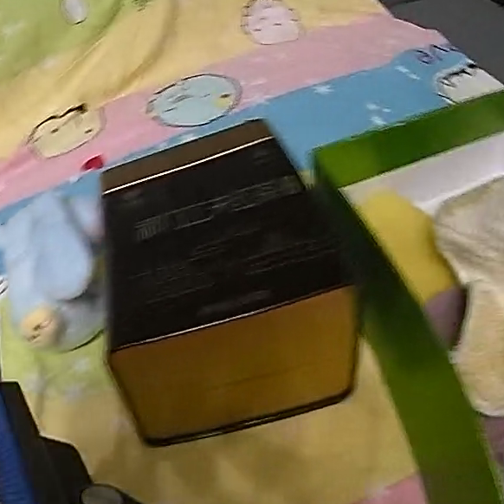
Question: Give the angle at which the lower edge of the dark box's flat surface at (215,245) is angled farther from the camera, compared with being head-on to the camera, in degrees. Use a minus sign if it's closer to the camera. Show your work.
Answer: Normal (right, down, forward): [-0.15, -0.70, -0.70]
Result: -46

